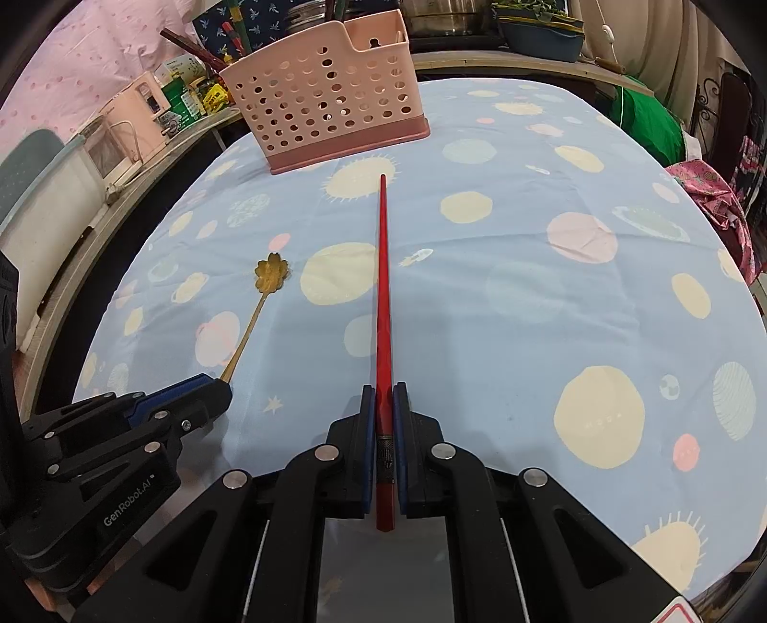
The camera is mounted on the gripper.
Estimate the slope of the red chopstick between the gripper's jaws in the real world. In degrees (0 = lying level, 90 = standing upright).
2°.

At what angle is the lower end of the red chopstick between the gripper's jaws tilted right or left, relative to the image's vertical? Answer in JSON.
{"direction": "none", "degrees": 0}

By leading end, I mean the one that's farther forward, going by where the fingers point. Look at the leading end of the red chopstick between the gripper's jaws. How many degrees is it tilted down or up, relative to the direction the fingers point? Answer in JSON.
{"direction": "up", "degrees": 40}

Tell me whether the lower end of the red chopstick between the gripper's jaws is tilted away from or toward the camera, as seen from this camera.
Toward.

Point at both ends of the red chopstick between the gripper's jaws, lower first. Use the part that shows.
<385, 531> and <383, 174>

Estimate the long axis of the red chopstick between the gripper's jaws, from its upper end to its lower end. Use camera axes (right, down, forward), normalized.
(0.00, 0.80, -0.60)

